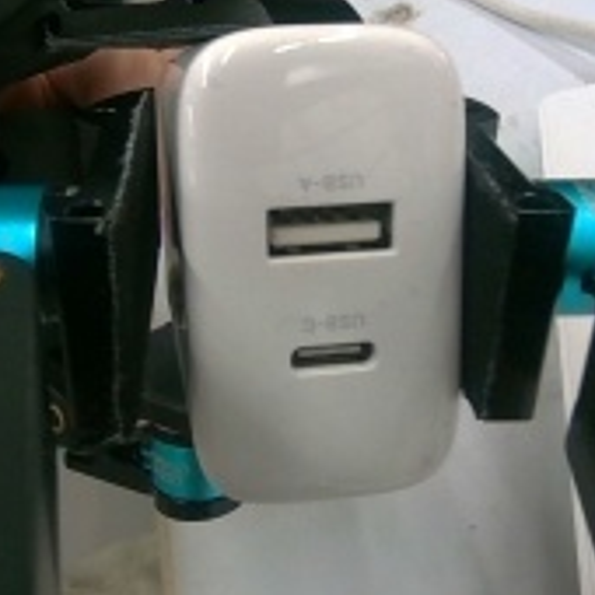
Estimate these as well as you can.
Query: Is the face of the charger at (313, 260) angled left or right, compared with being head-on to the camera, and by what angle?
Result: 11° right
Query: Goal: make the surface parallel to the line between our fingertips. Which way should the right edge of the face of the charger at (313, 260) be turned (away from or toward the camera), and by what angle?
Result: Turn it 4° toward the camera
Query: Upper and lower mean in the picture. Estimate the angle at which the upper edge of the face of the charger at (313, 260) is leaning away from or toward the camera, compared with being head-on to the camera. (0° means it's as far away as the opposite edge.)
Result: 13° toward
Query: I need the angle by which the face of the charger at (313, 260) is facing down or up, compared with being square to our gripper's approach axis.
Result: 11° up
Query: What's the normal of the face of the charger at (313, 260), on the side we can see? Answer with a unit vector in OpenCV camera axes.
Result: [0.17, 0.26, -0.95]
